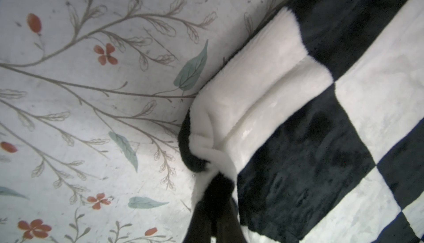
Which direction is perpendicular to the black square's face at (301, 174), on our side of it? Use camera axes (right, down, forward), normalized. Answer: x=0.25, y=0.37, z=-0.89
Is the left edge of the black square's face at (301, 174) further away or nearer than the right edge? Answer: nearer
